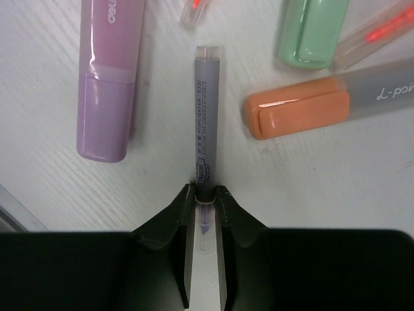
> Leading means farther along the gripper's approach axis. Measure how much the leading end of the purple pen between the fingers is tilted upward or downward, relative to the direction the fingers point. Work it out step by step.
Ends: upper column 207, row 46; lower column 204, row 252
Axis, lower to upper (right, down, forward): [0.01, -0.88, -0.47]
Fingers: [0.00, -0.76, 0.65]
Result: 69 degrees up
